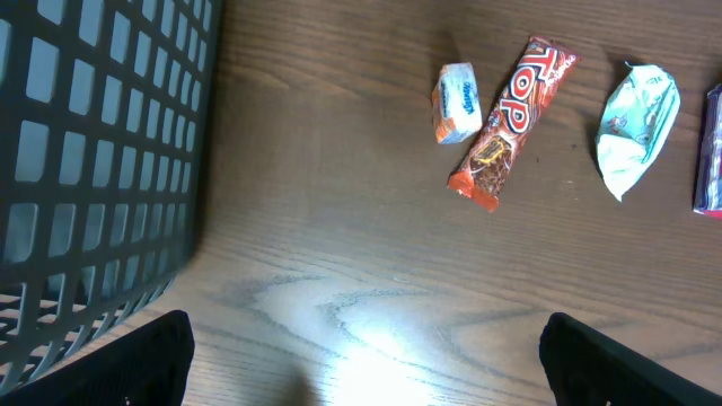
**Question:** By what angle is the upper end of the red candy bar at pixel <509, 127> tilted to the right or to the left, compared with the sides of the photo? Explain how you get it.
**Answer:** Ends: upper <557, 43>; lower <467, 199>
Result: 30 deg to the right.

